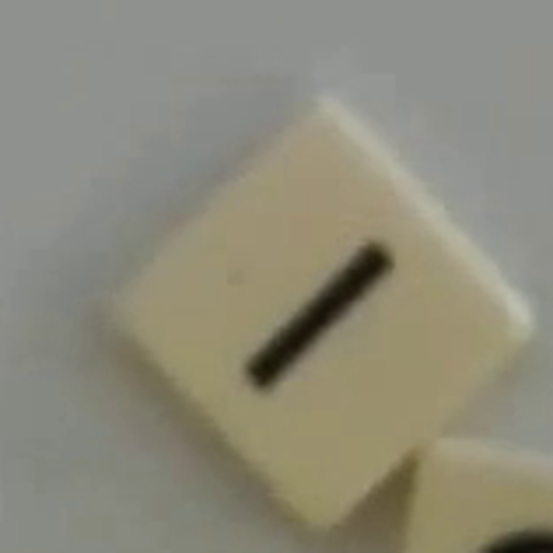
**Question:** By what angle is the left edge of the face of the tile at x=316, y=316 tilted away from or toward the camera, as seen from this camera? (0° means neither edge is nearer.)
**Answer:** Away by 1 degree

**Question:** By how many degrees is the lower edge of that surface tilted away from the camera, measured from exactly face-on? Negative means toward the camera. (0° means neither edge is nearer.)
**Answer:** 0

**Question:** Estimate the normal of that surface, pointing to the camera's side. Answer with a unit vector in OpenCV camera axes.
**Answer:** (-0.03, -0.02, -1.00)

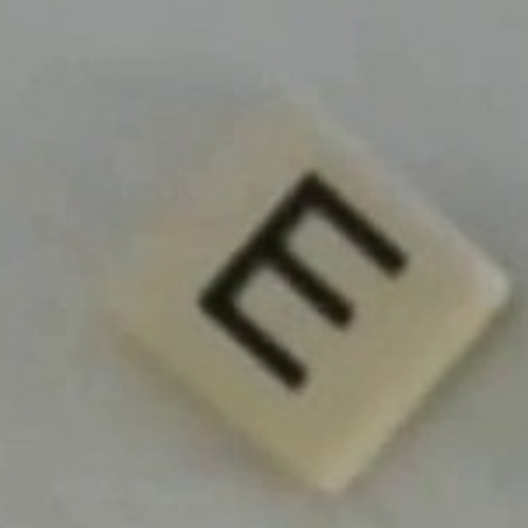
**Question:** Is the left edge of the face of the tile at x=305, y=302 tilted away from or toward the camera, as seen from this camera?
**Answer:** Away

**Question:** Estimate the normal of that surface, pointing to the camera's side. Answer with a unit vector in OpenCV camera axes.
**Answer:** (-0.30, -0.22, -0.93)

